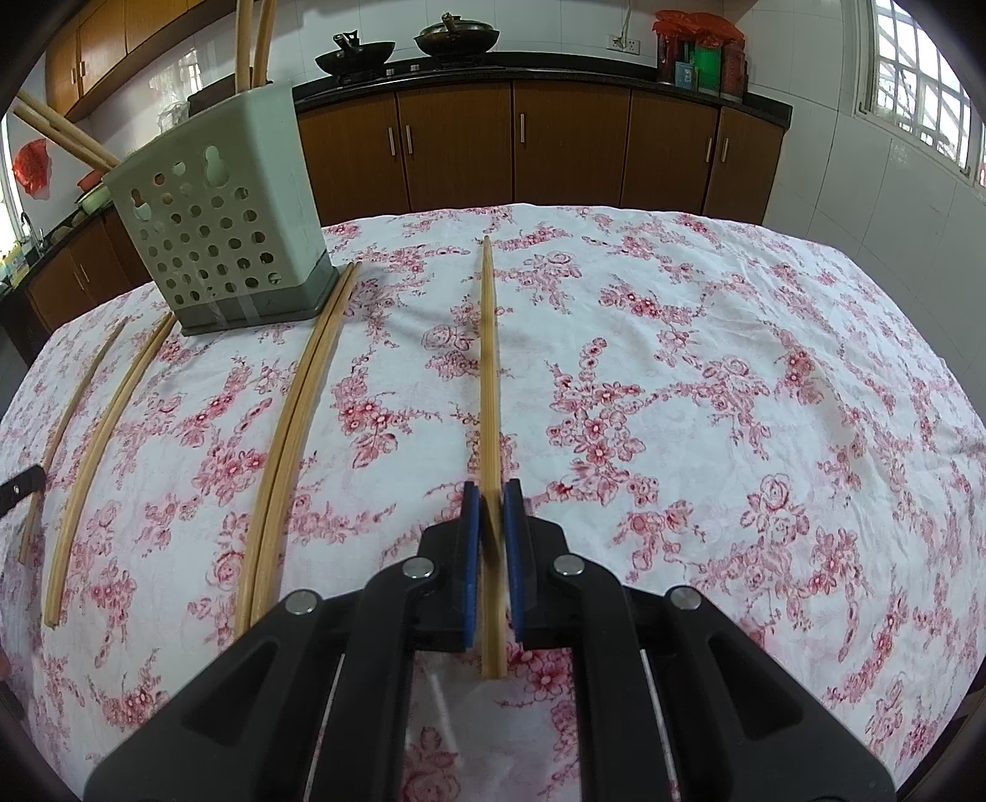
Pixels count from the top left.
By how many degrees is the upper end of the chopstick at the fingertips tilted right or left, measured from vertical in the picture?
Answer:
Left by 1 degree.
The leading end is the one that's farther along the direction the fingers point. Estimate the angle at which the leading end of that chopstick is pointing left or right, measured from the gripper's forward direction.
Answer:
Left by 1 degree.
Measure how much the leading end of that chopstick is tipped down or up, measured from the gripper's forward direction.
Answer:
Up by 34 degrees.
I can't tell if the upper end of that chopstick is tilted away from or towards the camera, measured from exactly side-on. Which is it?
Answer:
Away from the camera.
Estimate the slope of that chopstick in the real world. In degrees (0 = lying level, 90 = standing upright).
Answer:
0 degrees.
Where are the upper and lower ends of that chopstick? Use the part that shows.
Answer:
x=486, y=236 and x=494, y=678
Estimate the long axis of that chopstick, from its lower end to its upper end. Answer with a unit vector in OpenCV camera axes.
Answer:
x=-0.02, y=-0.75, z=0.66
